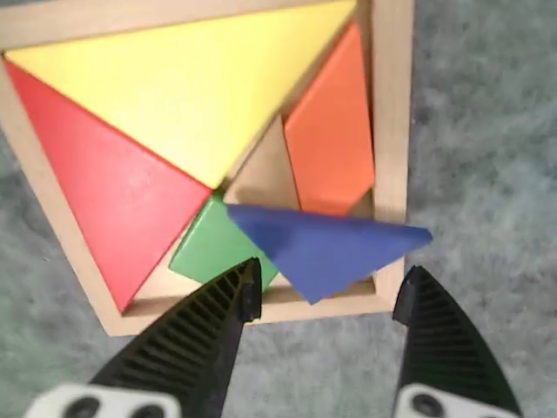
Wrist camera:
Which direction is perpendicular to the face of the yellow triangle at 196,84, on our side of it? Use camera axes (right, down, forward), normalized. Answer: [-0.04, 0.48, -0.88]
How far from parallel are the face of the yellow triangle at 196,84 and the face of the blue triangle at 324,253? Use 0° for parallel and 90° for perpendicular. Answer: 8 degrees
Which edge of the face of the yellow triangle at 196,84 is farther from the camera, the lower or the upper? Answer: lower
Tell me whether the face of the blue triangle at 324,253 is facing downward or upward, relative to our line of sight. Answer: down
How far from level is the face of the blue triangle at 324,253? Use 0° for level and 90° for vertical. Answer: 8 degrees
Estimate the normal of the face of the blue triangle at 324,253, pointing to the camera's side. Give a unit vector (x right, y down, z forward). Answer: [-0.10, 0.59, -0.80]
